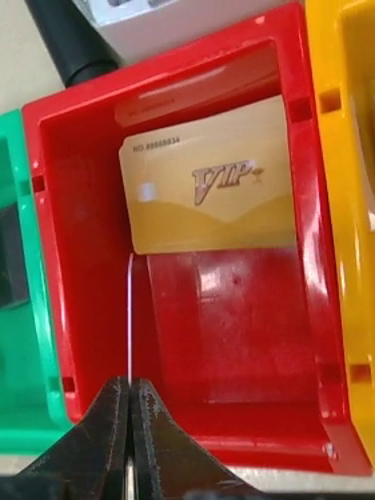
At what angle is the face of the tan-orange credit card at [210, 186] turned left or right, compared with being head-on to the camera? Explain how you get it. Normal (right, down, forward): x=-0.38, y=0.03, z=-0.92
Result: left by 20 degrees
